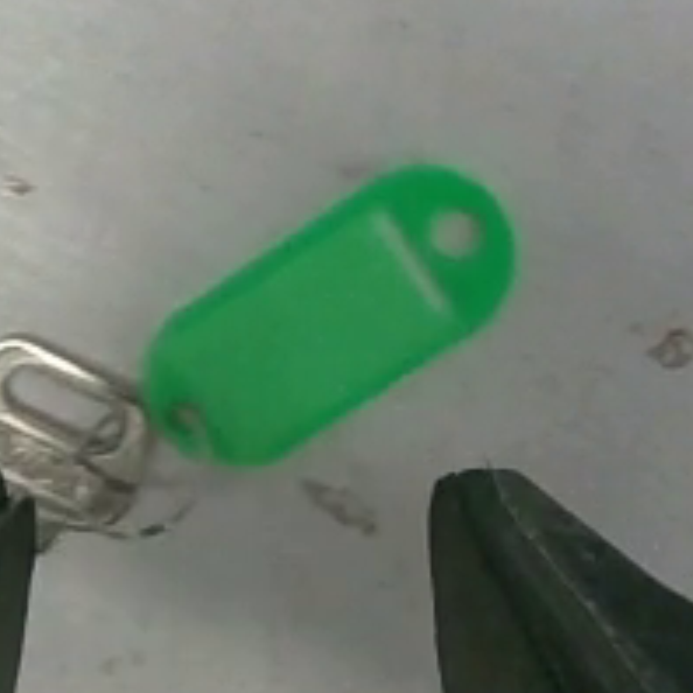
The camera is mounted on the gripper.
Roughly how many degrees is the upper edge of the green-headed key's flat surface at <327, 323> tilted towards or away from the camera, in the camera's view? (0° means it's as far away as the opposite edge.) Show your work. Normal (right, down, forward): (0.01, 0.28, -0.96)
Result: towards by 15 degrees
